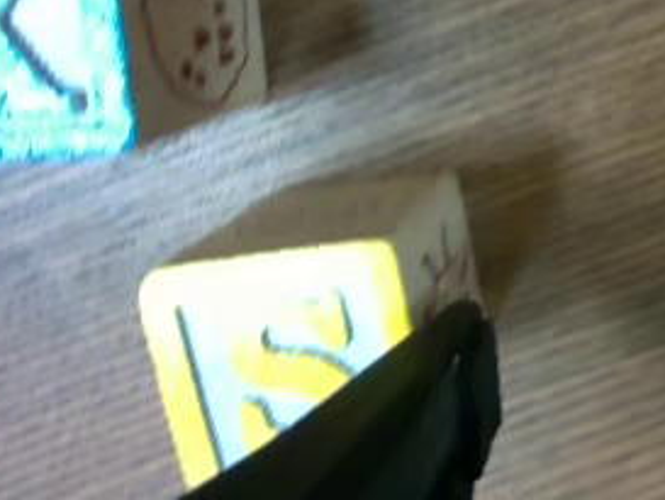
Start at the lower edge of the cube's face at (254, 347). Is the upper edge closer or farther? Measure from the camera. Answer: Closer
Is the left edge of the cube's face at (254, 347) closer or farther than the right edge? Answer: Farther
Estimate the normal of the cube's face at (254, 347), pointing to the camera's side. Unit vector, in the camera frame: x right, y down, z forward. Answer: (-0.39, 0.30, -0.87)
